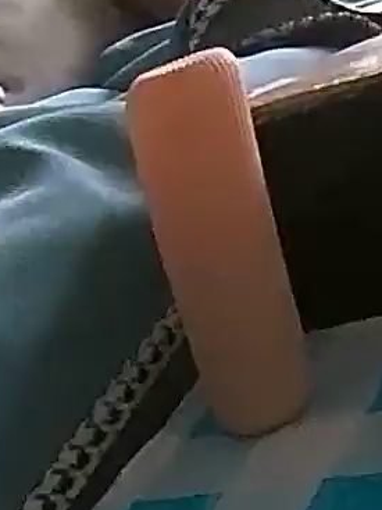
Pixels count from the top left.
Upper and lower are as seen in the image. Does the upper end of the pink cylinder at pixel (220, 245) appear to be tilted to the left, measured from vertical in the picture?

yes

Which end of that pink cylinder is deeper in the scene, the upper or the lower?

lower

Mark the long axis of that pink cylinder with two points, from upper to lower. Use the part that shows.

(178, 60) and (274, 429)

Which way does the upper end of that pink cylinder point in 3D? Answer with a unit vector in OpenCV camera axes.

x=-0.32, y=-0.92, z=-0.23

